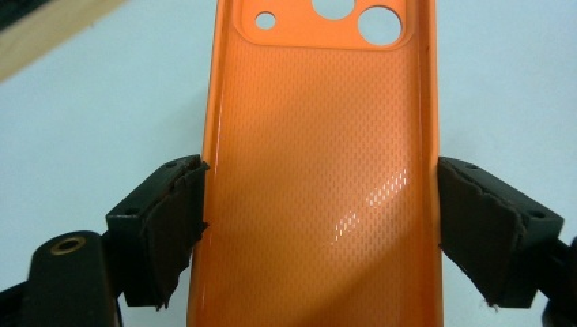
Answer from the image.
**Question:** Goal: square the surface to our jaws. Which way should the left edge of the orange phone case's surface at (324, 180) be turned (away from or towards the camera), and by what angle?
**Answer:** Turn it towards the camera by 2 degrees.

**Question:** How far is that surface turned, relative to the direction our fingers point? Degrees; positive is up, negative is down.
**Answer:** 26

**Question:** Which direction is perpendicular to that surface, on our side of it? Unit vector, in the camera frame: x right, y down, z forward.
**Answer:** x=-0.04, y=-0.15, z=-0.99

